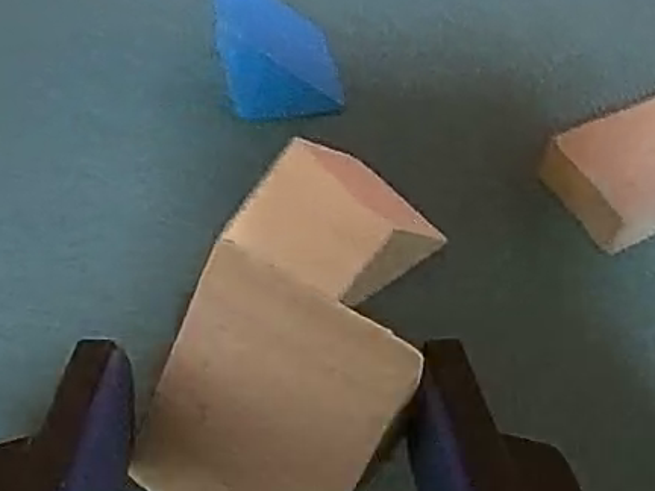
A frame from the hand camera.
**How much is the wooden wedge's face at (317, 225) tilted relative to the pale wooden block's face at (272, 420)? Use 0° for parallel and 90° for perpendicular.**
16 degrees.

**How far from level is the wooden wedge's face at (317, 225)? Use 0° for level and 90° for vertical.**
47 degrees.

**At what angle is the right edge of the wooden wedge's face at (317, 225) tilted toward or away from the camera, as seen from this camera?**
Toward by 30 degrees.

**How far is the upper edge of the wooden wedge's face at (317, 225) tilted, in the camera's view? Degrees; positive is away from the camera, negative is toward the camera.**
6

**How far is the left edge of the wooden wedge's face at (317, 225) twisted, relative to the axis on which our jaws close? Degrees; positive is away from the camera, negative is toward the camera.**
33

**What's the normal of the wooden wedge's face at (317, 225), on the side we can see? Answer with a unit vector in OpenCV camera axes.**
x=-0.49, y=-0.07, z=-0.87

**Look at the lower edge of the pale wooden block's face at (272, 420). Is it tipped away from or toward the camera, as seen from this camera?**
Away.

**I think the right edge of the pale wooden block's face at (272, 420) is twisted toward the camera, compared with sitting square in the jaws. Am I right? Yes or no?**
Yes.

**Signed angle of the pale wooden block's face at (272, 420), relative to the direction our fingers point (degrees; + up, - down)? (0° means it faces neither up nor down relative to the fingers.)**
12

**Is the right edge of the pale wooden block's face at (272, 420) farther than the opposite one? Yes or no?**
No.

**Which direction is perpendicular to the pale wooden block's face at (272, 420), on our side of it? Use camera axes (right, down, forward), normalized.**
x=-0.35, y=0.17, z=-0.92

